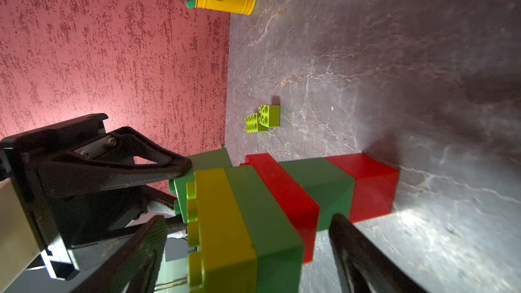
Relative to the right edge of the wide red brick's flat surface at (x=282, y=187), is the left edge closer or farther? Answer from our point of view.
closer
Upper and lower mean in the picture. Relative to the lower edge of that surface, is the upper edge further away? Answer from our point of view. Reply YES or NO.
YES
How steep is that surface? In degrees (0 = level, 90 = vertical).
90°
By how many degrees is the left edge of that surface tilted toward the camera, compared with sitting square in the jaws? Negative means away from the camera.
3
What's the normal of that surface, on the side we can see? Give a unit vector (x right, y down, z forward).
[0.08, -0.93, -0.37]
